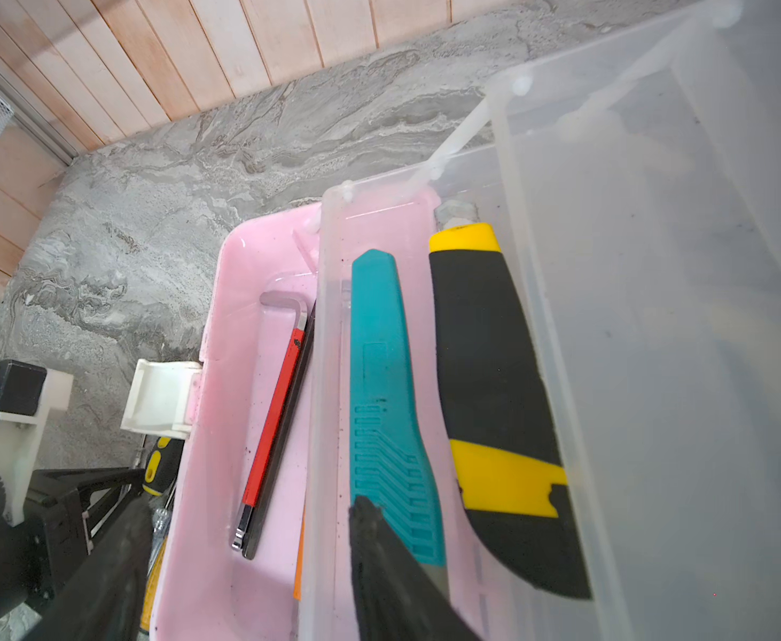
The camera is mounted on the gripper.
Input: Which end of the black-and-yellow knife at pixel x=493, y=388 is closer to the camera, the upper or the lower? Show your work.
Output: Ends: upper x=458, y=226; lower x=536, y=591
Axis, lower to upper (right, down, forward): (-0.07, -0.87, 0.49)
Result: Lower
